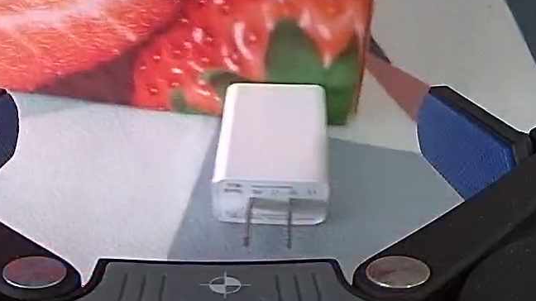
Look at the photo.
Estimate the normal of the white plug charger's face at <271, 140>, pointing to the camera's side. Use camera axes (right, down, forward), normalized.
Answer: x=0.01, y=-0.66, z=-0.75
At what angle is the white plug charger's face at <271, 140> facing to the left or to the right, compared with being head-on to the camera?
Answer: 1 degree to the right
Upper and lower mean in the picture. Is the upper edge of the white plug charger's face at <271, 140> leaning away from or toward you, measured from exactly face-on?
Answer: Away from me
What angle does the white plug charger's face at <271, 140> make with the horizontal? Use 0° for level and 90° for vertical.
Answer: 0 degrees
